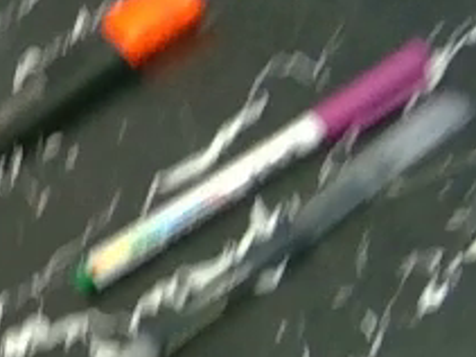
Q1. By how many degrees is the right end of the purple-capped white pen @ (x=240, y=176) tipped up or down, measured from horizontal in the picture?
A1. Up by 32 deg.

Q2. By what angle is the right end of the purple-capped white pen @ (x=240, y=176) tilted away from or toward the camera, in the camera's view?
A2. Away by 7 deg.

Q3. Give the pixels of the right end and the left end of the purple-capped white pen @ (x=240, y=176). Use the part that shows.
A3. (x=435, y=55) and (x=74, y=280)

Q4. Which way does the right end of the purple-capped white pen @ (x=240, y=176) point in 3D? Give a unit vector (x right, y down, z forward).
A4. (0.81, -0.57, 0.11)

